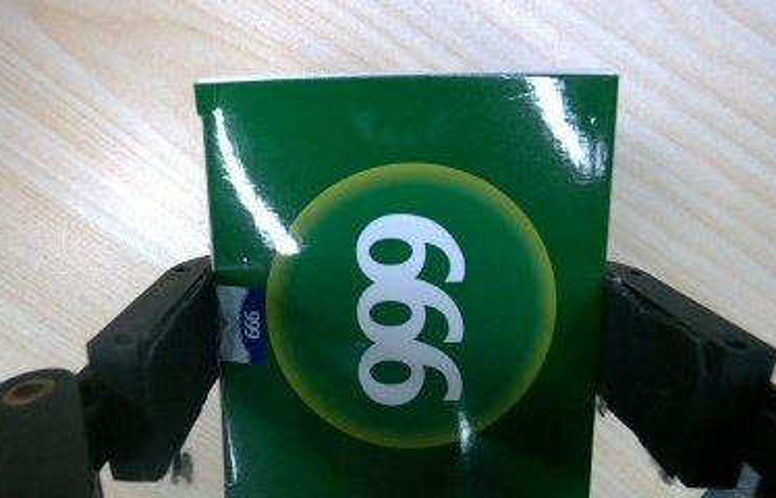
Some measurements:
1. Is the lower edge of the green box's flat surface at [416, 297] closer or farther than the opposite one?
farther
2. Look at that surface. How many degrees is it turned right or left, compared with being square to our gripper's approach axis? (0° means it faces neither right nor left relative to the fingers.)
3° left
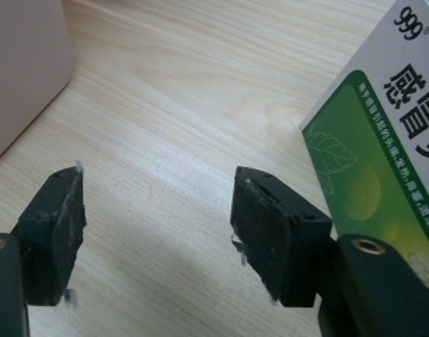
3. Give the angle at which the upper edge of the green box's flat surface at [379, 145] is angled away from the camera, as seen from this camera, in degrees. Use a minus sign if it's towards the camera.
-1
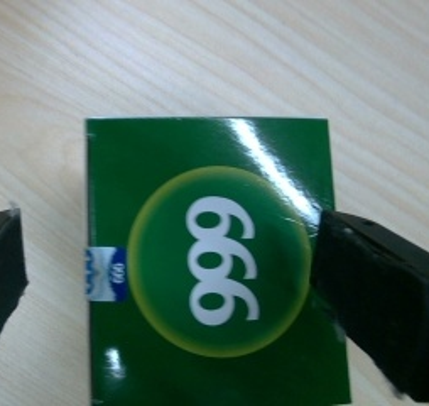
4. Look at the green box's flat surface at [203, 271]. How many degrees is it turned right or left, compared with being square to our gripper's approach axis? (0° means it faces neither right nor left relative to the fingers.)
3° right
